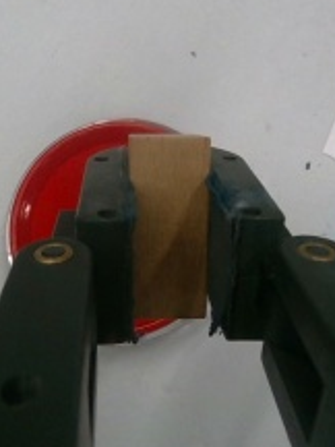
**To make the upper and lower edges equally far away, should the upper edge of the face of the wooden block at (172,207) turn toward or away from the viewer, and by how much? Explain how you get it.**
Normal (right, down, forward): x=0.07, y=0.21, z=-0.98
Result: turn it away from the viewer by 10 deg

